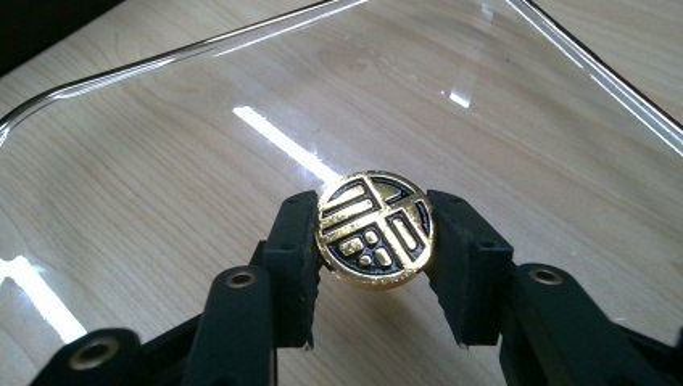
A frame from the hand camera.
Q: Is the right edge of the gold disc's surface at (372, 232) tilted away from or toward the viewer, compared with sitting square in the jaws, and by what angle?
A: 9° toward
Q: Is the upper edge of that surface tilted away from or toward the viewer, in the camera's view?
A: away
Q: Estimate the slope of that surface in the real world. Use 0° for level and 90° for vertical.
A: 8°
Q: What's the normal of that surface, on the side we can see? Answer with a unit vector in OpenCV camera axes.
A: [-0.15, -0.52, -0.84]
